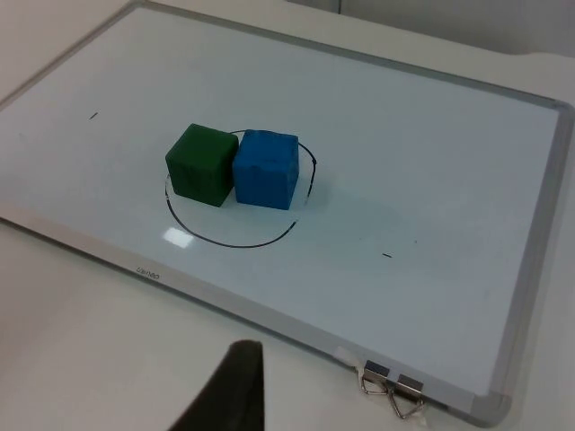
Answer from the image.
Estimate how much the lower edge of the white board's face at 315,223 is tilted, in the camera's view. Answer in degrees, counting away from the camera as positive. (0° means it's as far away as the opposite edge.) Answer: -41
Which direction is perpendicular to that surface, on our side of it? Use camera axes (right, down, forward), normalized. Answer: [-0.02, -0.67, -0.74]
